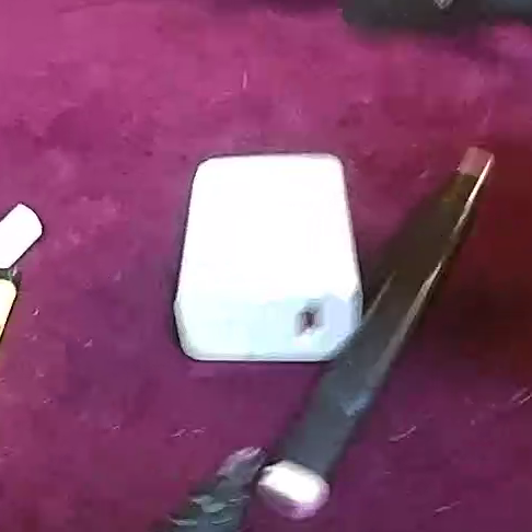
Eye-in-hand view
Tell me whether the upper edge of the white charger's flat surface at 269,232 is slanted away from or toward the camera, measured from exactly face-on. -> Away.
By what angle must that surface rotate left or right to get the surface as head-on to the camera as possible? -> Turn it 4 degrees right.
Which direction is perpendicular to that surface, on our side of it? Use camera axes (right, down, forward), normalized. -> [-0.04, -0.73, -0.68]
